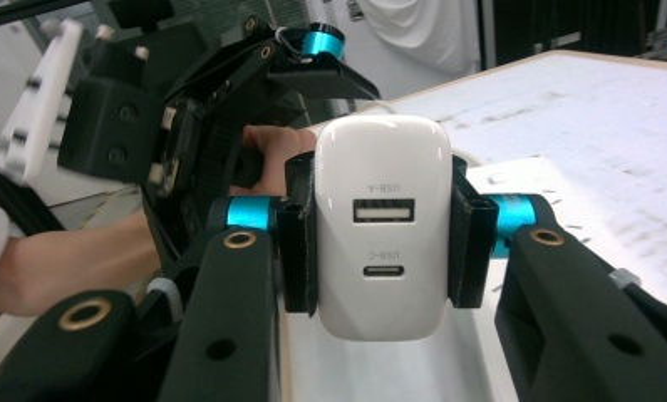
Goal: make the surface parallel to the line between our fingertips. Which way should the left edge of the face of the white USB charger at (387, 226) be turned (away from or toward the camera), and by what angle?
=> turn it toward the camera by 2°
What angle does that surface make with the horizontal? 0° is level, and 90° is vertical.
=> 65°
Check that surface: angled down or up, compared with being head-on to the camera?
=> down
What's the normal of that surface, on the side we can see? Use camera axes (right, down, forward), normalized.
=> [-0.06, 0.10, -0.99]
